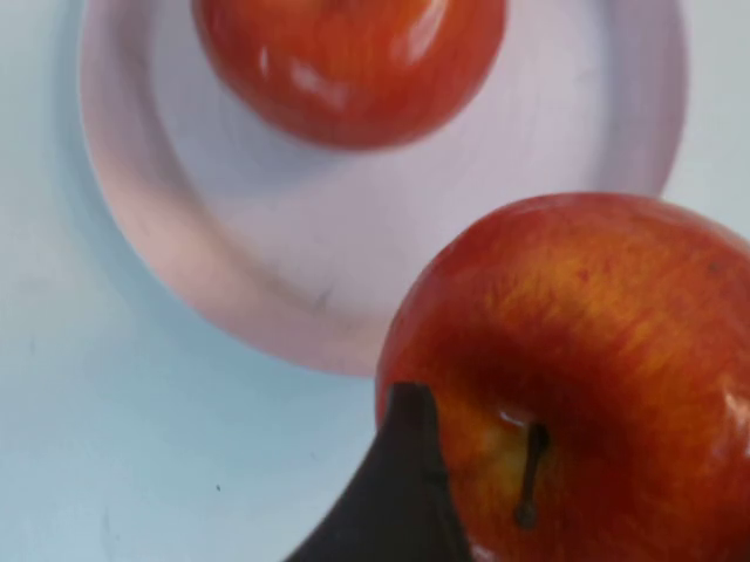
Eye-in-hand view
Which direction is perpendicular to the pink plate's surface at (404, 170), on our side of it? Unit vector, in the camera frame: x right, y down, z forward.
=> [-0.19, 0.20, -0.96]
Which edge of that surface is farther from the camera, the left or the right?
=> Left.
